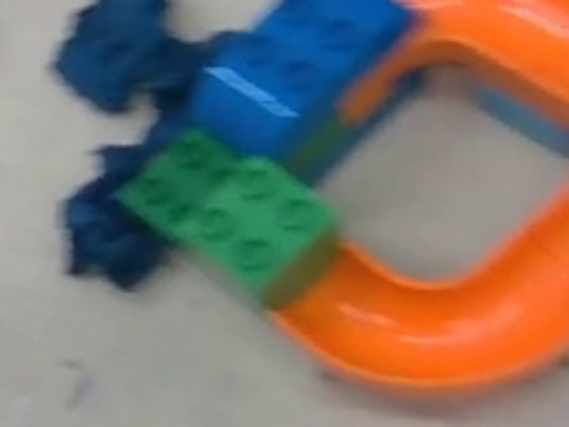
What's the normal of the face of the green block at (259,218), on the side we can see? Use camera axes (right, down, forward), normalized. x=-0.14, y=-0.37, z=-0.92
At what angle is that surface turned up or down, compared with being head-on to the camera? 22° up
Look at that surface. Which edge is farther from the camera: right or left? left
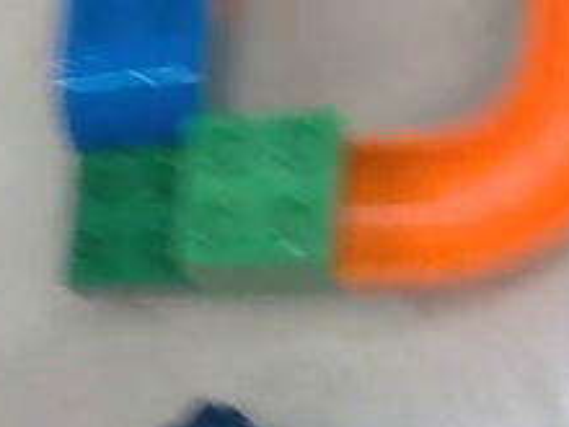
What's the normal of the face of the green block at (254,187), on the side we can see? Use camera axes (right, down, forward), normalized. x=-0.05, y=-0.21, z=-0.98
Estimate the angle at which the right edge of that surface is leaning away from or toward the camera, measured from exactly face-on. 4° toward
